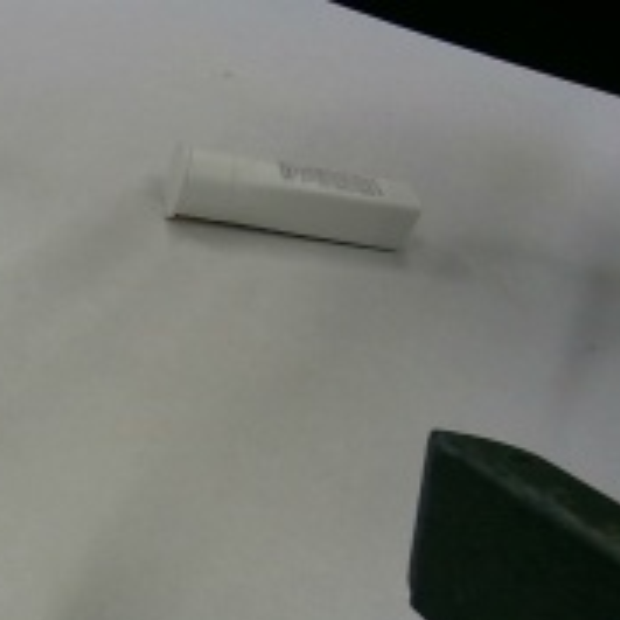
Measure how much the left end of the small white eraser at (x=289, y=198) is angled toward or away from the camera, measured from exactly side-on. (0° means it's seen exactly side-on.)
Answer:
Toward the camera by 20 degrees
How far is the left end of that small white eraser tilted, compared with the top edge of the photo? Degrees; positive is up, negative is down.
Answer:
10
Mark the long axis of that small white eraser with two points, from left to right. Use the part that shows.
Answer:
(x=169, y=177) and (x=417, y=220)
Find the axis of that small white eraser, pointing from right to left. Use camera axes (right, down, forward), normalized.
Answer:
(-0.91, -0.17, -0.38)
